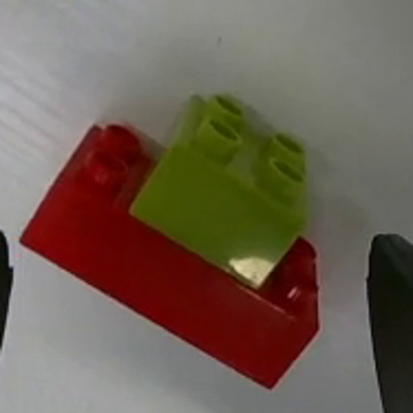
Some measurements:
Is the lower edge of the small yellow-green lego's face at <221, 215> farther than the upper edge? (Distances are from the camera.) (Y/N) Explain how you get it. Normal (right, down, forward): [-0.05, 0.33, -0.94]
Result: Y
